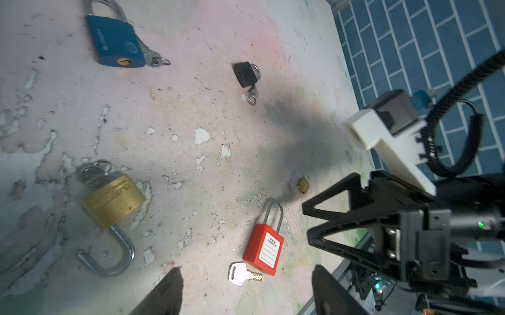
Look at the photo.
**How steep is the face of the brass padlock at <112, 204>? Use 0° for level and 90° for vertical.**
0 degrees.

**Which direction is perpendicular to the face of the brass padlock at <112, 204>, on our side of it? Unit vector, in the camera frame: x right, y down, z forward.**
(0.65, -0.26, -0.72)

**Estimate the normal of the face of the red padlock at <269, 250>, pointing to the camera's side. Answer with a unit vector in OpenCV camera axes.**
(0.64, -0.26, -0.72)

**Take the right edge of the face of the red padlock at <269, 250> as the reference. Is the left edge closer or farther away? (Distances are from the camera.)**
Closer.

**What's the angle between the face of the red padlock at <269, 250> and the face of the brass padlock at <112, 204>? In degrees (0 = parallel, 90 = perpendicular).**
0 degrees.

